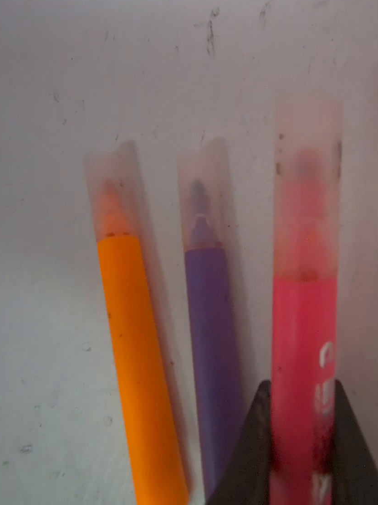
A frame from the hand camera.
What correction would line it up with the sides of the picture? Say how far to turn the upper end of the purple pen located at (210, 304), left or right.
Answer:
Turn it 6° right
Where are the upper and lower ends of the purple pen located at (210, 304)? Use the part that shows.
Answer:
(195, 151) and (229, 490)
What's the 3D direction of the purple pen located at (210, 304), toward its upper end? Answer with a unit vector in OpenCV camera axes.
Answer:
[-0.10, -0.98, 0.18]
